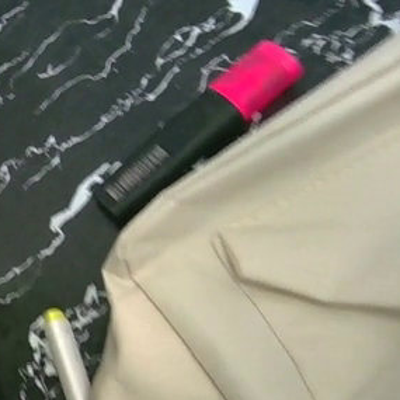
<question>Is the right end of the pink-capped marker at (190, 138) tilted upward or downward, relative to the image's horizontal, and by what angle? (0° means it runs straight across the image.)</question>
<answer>Up by 39°.</answer>
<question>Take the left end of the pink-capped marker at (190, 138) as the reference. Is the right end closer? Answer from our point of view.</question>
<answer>No.</answer>
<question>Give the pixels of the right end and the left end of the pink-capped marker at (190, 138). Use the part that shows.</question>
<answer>(292, 54) and (103, 209)</answer>
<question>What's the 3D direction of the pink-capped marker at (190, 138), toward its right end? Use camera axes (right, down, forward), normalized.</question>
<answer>[0.75, -0.62, 0.22]</answer>
